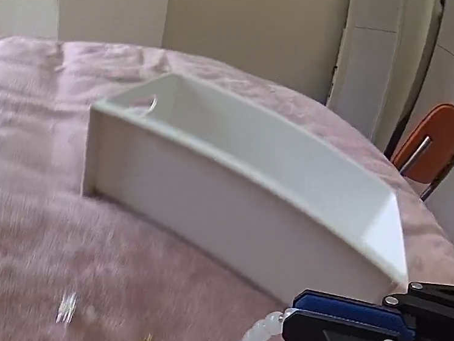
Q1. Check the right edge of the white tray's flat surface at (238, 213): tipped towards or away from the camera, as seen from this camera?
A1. Towards

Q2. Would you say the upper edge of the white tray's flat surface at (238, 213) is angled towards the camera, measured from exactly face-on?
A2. Yes

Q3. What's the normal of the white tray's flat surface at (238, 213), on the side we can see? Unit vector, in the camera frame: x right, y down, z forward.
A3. (-0.34, 0.47, -0.82)

